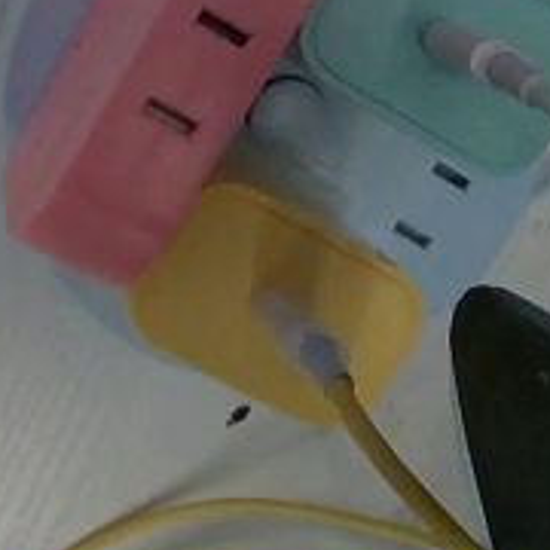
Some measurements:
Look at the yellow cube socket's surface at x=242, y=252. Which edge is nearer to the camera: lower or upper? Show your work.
Normal (right, down, forward): [0.15, 0.30, -0.94]
Result: the upper edge

